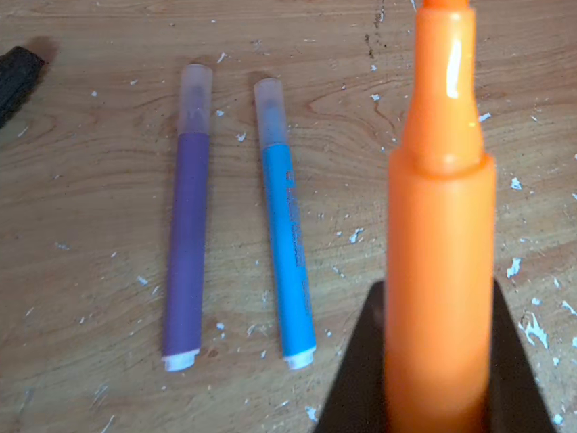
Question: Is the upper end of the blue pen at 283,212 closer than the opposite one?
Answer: No

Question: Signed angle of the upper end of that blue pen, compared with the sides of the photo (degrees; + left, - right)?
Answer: 7

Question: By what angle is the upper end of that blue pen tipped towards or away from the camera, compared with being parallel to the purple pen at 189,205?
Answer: 1 degree towards the camera

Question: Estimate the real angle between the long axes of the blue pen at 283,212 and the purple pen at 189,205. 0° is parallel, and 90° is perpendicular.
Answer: 6 degrees

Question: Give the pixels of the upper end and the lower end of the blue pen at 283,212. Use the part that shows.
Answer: 268,78 and 301,368

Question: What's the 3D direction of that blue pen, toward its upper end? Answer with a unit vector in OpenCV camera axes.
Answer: x=-0.17, y=-0.98, z=0.12

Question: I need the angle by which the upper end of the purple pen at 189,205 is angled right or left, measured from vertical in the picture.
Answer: 4 degrees right

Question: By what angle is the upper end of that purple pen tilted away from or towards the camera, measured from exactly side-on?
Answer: 10 degrees away from the camera

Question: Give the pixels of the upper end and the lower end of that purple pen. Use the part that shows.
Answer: 198,64 and 178,370

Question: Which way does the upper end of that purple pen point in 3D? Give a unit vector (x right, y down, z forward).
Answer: x=-0.07, y=-0.99, z=0.13

